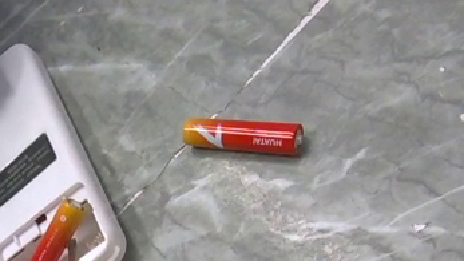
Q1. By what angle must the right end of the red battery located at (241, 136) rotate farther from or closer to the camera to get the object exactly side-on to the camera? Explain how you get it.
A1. Ends: right (303, 140); left (182, 132)
Axis, left to right (right, down, forward): x=0.91, y=0.09, z=-0.40
Result: turn it farther from the camera by 23°

